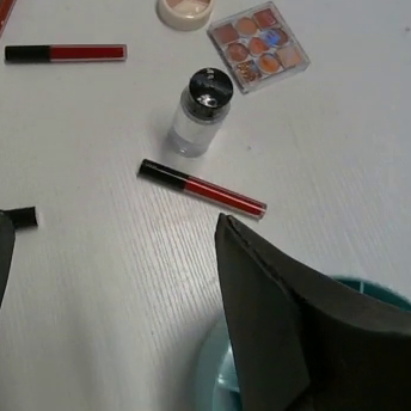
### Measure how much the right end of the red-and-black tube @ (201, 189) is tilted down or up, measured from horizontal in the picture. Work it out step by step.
Ends: right (265, 212); left (139, 167)
Result: 20° down

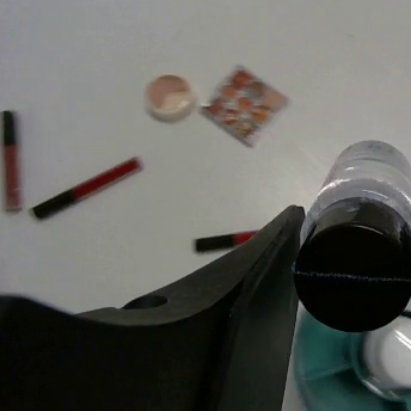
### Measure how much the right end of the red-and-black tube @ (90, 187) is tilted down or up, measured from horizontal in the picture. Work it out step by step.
Ends: right (139, 161); left (34, 216)
Result: 27° up

